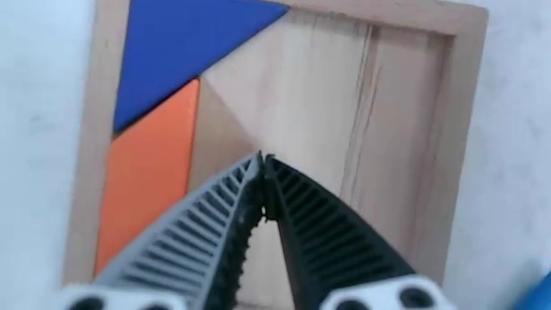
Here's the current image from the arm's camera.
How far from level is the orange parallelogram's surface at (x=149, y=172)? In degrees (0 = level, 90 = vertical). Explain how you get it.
Normal (right, down, forward): (-0.04, 0.13, -0.99)
Up: (-0.04, 0.11, -0.99)
Result: 1 degree

